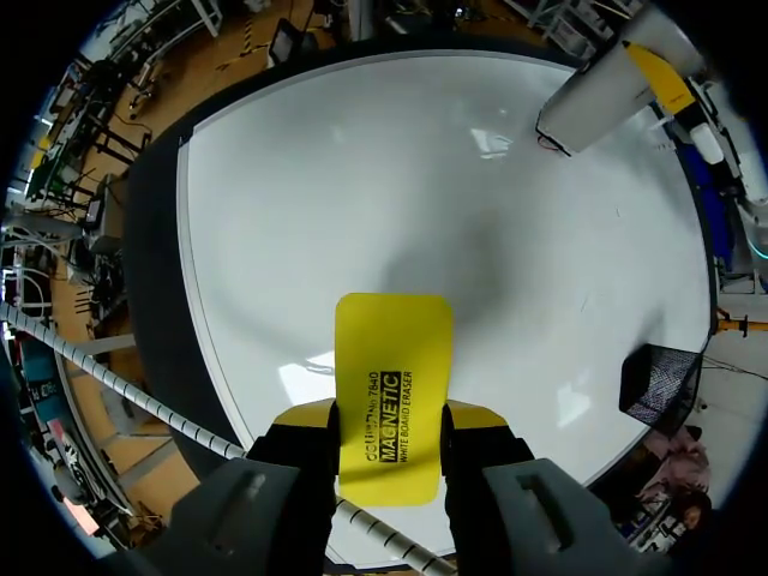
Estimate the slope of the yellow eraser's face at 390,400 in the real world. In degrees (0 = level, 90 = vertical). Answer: 4 deg
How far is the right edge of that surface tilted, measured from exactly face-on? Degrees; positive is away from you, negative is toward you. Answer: 3
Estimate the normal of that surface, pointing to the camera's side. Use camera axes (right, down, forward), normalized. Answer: x=0.02, y=-0.08, z=-1.00
